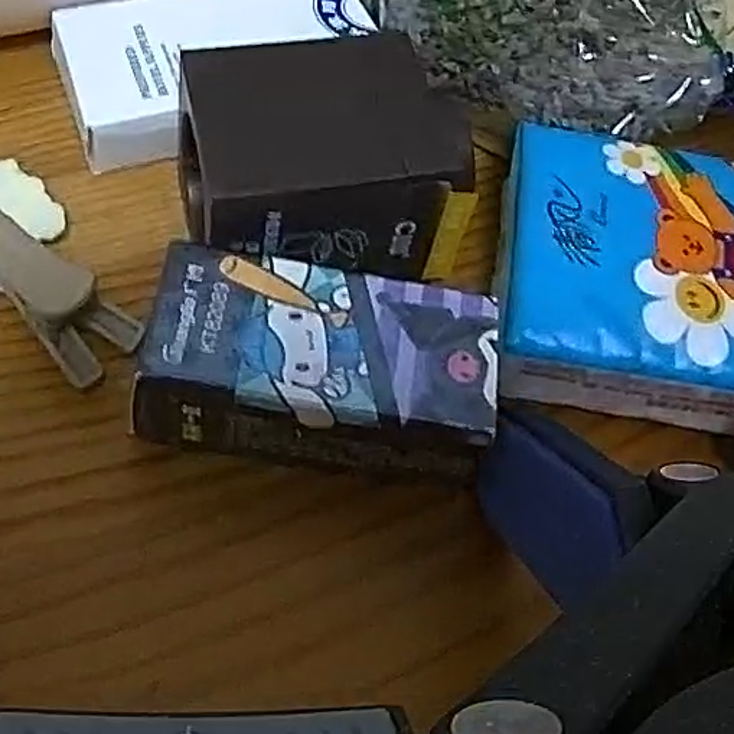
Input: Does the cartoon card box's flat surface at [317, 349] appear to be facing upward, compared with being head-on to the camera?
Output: Yes.
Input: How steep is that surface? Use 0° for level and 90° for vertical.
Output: 2 deg.
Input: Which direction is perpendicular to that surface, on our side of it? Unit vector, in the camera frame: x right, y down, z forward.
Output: [0.13, -0.49, -0.86]
